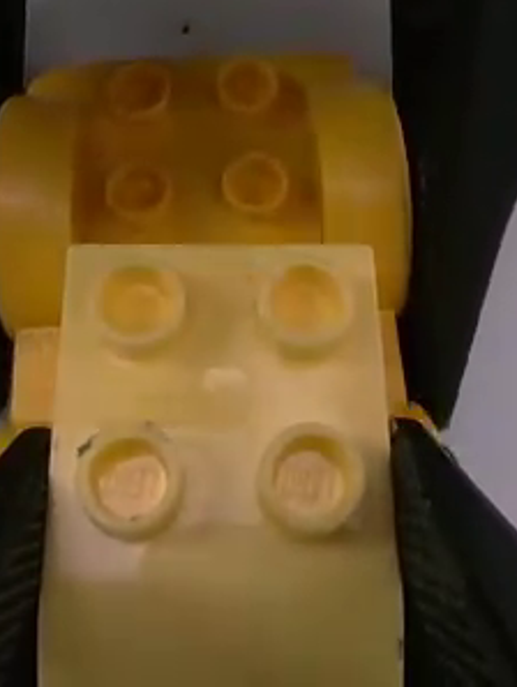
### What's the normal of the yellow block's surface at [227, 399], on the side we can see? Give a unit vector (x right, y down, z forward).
[0.05, -0.24, -0.97]

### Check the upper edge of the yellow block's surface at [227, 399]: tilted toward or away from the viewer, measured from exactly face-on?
Away from the viewer.

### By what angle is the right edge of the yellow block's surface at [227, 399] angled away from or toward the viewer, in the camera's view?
Away from the viewer by 1 degree.

